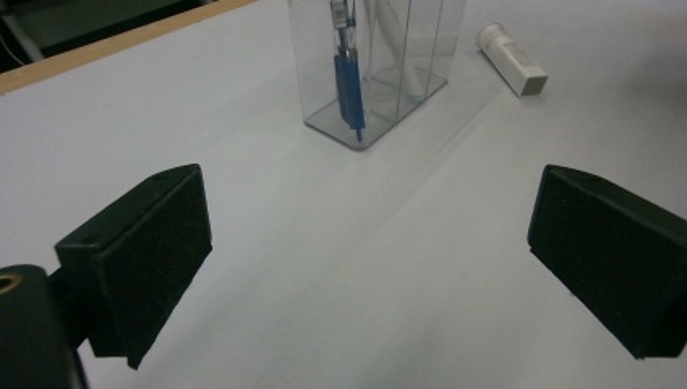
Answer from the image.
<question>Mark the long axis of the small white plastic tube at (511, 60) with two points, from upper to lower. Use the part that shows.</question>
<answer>(483, 28) and (538, 93)</answer>
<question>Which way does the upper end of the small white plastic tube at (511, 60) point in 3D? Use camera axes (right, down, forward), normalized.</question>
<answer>(-0.16, -0.77, 0.61)</answer>
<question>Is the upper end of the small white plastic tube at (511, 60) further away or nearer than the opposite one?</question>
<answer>further away</answer>
